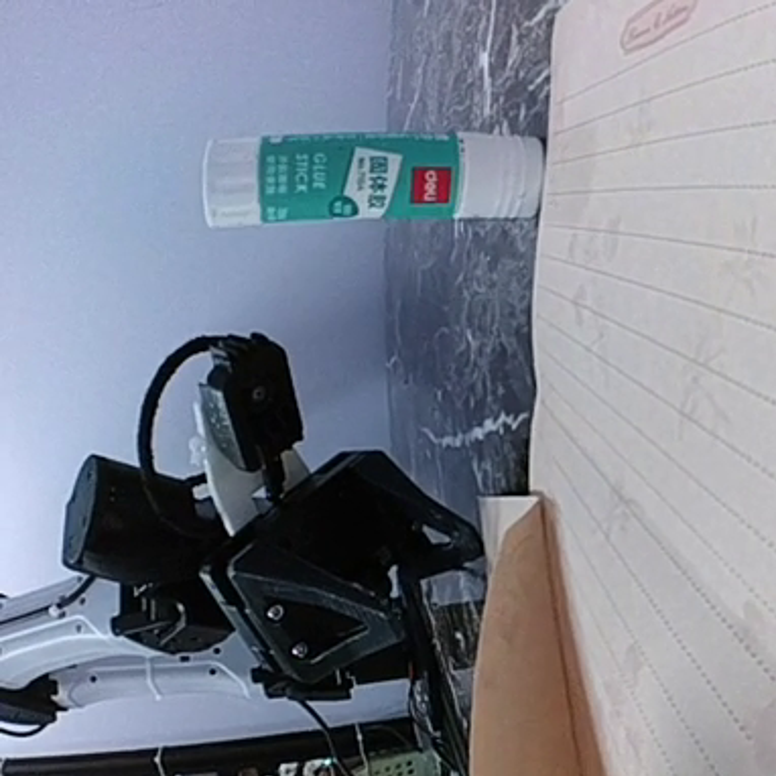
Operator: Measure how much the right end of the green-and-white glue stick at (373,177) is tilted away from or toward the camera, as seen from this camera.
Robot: Away from the camera by 2°
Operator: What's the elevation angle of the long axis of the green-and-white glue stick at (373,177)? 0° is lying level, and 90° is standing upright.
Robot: 89°
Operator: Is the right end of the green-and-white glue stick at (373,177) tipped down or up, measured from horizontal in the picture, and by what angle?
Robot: Up by 1°
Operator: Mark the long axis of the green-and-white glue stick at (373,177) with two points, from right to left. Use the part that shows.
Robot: (541,180) and (204,187)
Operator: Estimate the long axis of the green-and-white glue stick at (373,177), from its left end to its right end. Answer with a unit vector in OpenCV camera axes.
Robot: (1.00, -0.06, 0.06)
